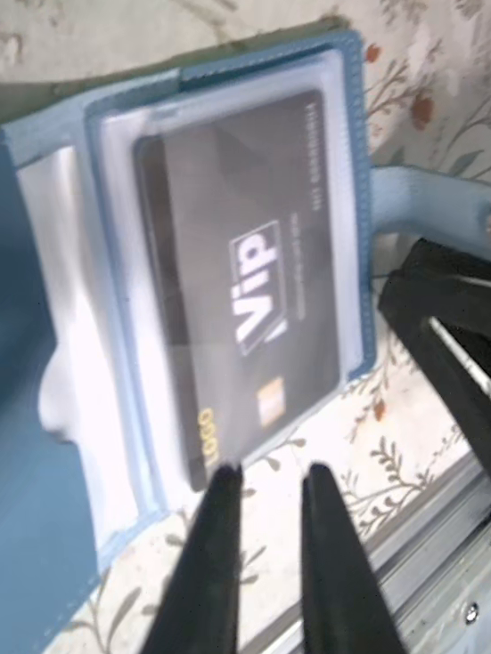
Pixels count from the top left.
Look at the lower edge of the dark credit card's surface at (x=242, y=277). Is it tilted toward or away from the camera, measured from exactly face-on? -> Away.
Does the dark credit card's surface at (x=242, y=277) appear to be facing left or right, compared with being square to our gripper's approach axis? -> Right.
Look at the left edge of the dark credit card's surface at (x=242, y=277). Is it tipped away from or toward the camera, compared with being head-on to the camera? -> Toward.
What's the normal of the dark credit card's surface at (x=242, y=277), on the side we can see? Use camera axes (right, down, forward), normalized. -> x=0.62, y=0.37, z=-0.69
